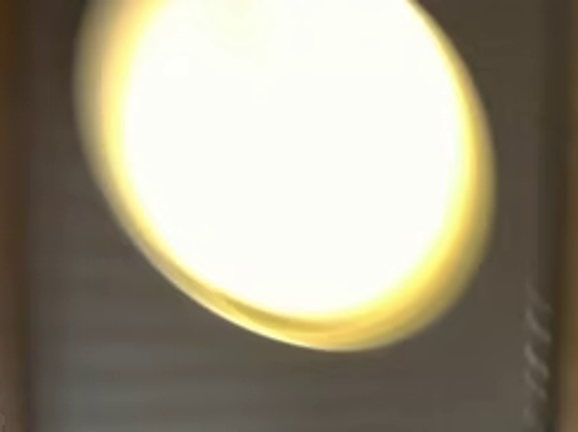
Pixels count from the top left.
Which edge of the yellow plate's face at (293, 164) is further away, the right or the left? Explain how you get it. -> Normal (right, down, forward): x=0.44, y=-0.13, z=-0.89
Result: Right.
